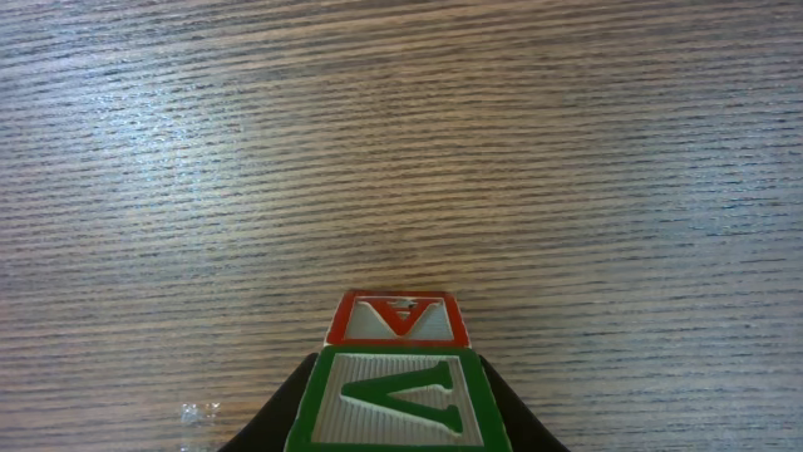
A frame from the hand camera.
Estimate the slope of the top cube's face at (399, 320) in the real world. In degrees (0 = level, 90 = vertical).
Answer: 89 deg
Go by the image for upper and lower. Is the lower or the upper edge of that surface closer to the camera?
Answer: The lower edge
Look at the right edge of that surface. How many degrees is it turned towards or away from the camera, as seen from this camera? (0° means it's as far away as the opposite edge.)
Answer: 3 deg away from the camera
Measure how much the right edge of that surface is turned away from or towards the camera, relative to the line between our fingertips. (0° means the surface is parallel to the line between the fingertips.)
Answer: 1 deg away from the camera
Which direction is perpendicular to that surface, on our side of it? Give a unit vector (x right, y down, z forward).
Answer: [0.02, -0.98, -0.19]
